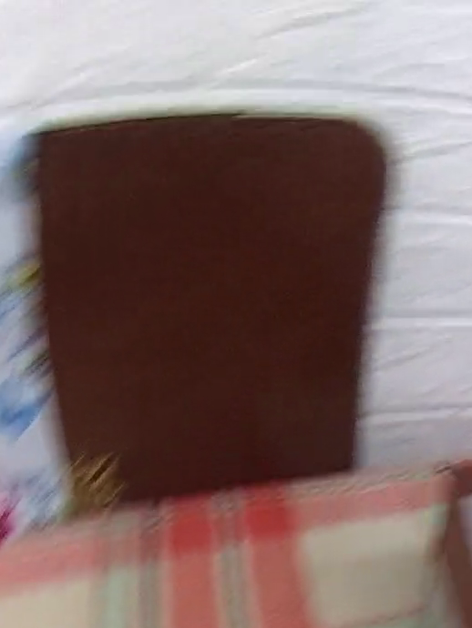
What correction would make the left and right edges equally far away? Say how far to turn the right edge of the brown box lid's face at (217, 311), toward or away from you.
turn it toward me by 4 degrees
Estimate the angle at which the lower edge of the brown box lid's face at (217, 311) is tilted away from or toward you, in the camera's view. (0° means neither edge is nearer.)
away from me by 18 degrees
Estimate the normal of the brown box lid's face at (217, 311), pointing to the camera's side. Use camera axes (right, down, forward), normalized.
(0.10, 0.32, -0.94)
